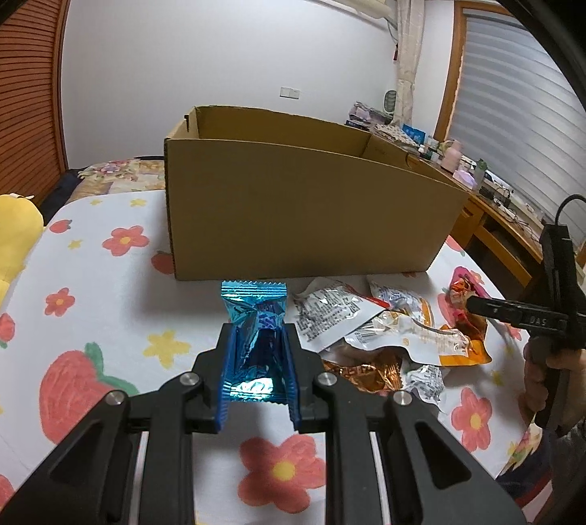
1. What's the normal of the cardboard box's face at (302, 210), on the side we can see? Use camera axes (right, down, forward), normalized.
(0.26, 0.69, -0.67)
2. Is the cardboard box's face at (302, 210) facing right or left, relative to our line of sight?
right
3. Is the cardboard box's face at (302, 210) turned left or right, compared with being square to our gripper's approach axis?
right
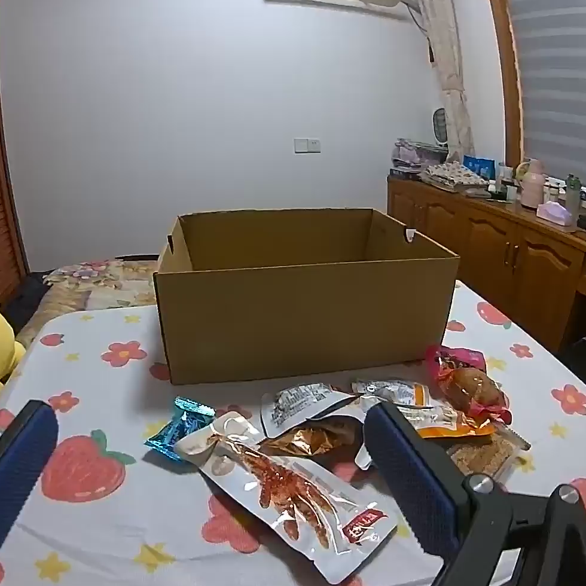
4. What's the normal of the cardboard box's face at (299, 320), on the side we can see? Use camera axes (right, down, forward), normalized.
(0.21, 0.45, -0.87)
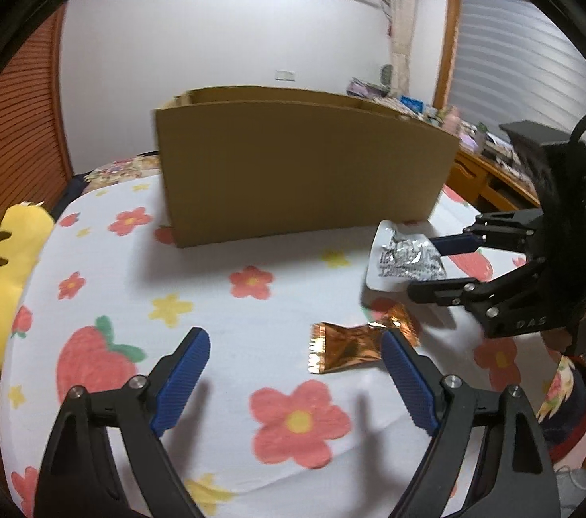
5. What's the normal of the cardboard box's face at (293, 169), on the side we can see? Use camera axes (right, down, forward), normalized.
(0.30, 0.70, -0.65)
